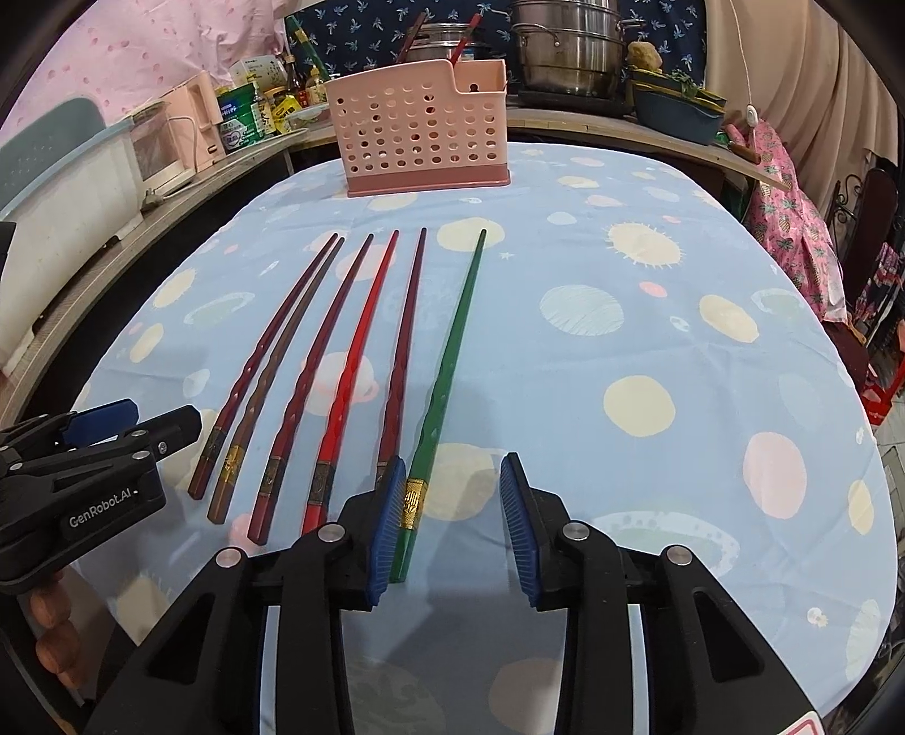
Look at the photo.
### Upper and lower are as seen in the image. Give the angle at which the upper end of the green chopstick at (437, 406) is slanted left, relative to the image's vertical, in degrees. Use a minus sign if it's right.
-14

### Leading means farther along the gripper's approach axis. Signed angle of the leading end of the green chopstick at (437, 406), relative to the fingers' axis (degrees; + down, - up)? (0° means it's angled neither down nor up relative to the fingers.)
-36

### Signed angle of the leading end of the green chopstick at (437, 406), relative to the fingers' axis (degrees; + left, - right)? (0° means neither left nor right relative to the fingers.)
-13

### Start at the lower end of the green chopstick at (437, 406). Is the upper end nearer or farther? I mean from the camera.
farther

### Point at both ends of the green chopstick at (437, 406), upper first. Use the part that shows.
(483, 229) and (393, 582)

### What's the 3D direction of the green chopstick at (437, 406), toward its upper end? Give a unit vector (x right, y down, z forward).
(0.18, -0.74, 0.64)

